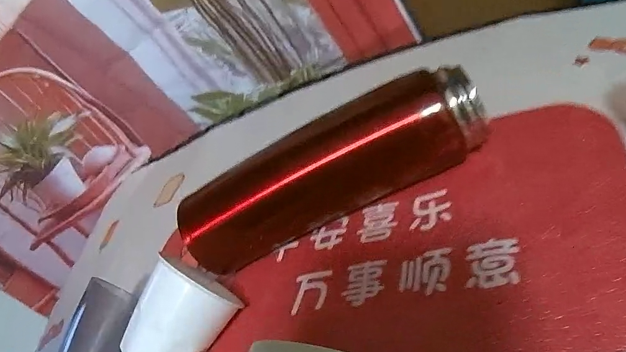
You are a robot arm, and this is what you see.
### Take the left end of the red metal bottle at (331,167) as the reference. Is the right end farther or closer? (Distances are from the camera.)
closer

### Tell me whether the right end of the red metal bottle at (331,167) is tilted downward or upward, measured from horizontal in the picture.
upward

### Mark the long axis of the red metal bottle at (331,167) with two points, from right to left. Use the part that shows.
(478,95) and (190,253)

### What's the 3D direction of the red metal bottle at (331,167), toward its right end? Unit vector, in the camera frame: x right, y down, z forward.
[0.83, -0.48, -0.30]

